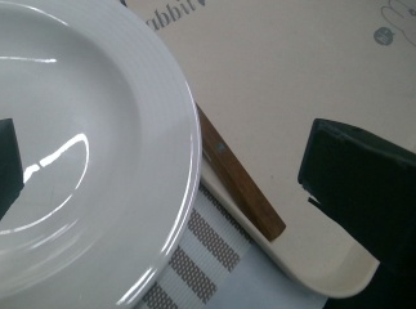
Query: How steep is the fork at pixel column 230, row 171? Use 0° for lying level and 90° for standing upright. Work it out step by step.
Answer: Ends: upper column 190, row 109; lower column 275, row 239
Axis, lower to upper (right, down, forward): (-0.53, -0.84, 0.11)
Up: (0.42, -0.34, -0.84)
Result: 2°
